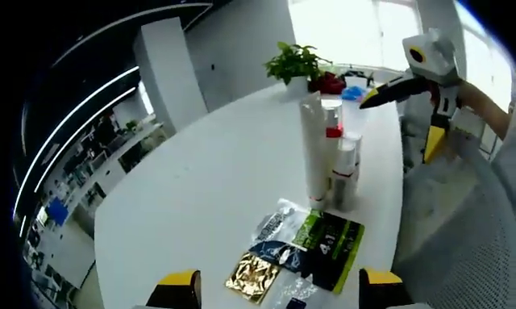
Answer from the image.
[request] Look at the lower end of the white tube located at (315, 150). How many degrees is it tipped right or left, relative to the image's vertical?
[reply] right by 3°
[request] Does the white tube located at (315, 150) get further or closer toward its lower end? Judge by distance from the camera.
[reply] further
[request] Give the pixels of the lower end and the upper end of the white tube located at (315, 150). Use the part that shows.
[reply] (316, 209) and (310, 92)
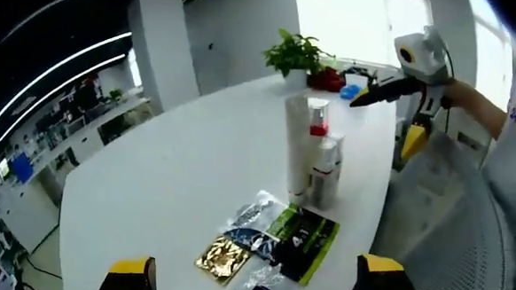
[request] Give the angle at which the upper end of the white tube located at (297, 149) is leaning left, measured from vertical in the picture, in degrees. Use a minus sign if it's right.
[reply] 1
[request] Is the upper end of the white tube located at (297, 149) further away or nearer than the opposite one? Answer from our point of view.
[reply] nearer
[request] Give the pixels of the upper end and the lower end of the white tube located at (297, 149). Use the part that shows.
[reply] (295, 94) and (296, 204)
